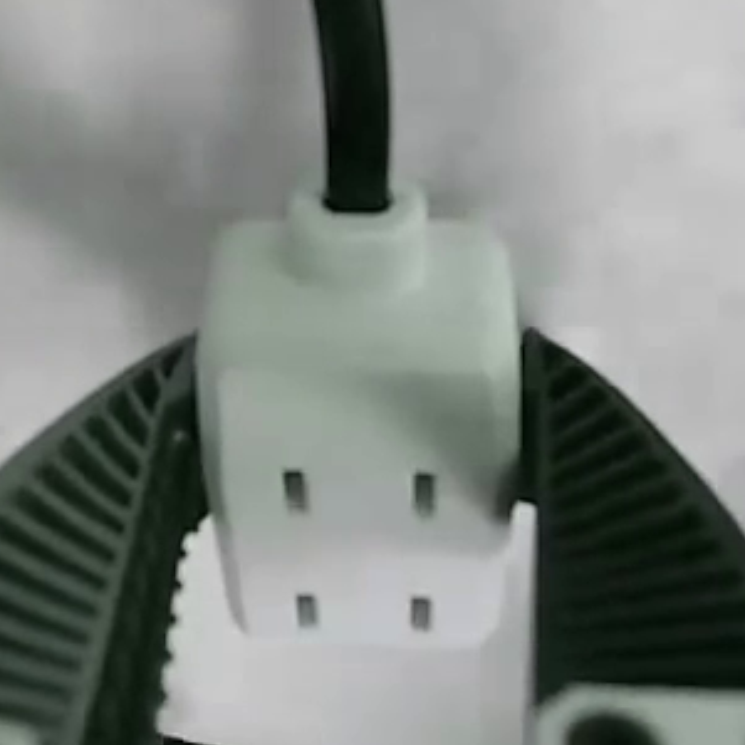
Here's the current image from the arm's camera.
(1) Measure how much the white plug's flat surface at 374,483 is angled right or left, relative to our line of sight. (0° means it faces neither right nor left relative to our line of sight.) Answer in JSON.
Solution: {"direction": "left", "degrees": 3}
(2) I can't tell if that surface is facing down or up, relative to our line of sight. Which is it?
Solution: Down
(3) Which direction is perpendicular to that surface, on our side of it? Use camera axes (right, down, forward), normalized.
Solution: [-0.03, 0.69, -0.73]
